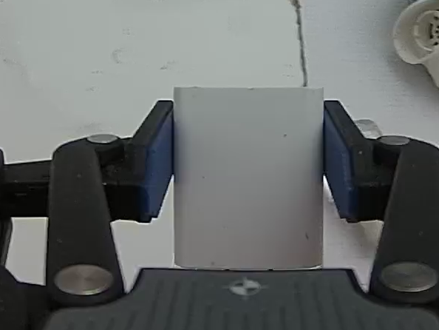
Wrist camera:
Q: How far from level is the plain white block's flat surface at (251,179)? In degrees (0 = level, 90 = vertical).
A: 38 degrees
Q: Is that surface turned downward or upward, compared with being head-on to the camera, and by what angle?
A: down by 12 degrees
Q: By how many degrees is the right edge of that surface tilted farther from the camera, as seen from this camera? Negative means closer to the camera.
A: 0
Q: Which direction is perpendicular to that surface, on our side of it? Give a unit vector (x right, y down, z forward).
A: x=-0.07, y=0.19, z=-0.98
